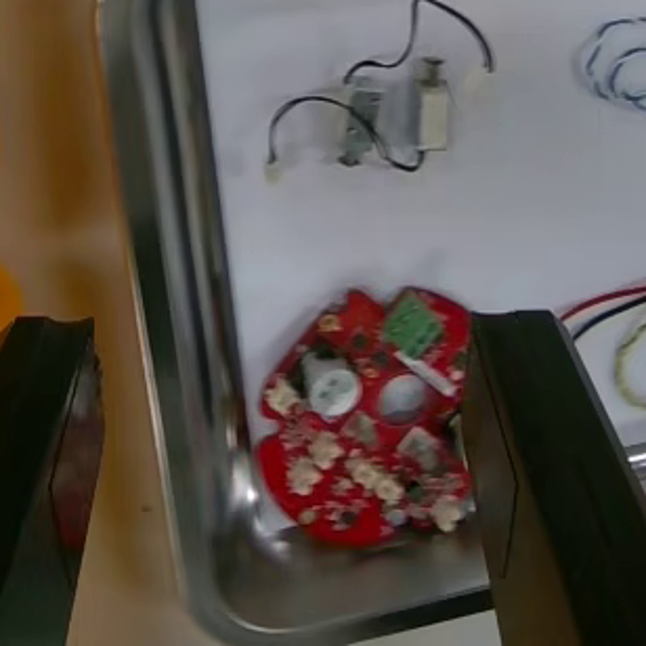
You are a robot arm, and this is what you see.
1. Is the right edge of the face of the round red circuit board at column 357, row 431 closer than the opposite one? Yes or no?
No.
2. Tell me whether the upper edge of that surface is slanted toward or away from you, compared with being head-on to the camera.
Toward me.
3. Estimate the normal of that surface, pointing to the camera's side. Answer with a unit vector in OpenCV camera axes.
(0.26, 0.49, -0.84)
